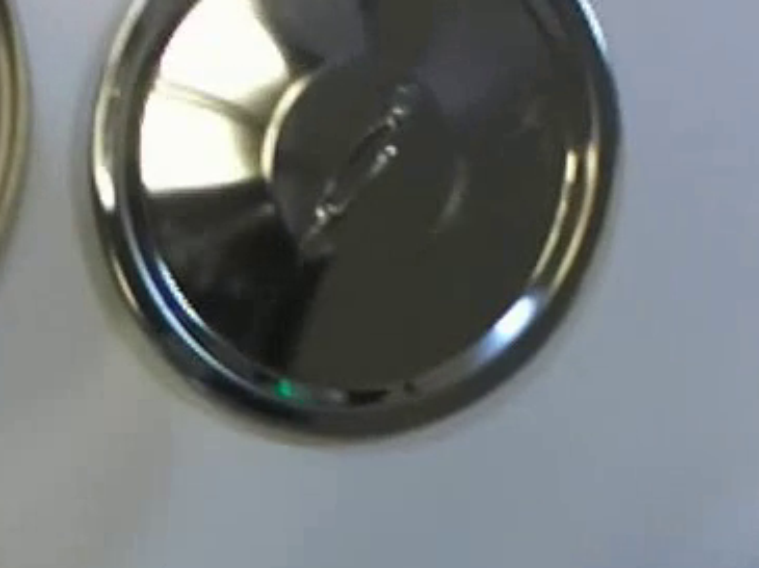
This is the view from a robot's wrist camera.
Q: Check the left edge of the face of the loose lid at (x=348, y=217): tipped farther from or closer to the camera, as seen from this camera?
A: closer to the camera
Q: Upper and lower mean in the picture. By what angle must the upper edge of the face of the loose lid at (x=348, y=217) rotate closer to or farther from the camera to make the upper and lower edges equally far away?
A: turn it 4° closer to the camera
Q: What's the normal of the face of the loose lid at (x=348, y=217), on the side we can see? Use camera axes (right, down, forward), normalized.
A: x=0.23, y=-0.02, z=-0.97
